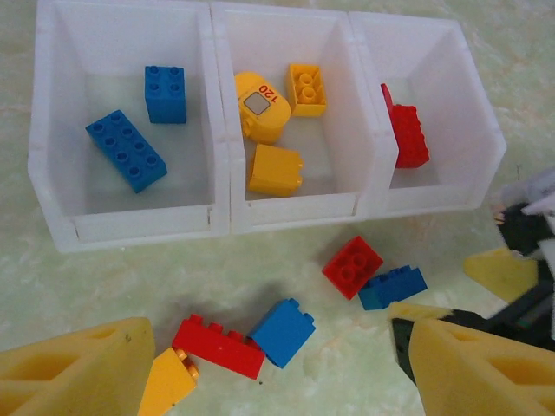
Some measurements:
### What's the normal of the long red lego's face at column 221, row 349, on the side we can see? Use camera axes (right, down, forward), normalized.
x=0.20, y=-0.29, z=-0.93

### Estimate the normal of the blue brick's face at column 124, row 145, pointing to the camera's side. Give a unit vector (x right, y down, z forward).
x=0.21, y=-0.29, z=-0.93

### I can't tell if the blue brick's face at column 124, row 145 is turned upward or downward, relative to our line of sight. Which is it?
up

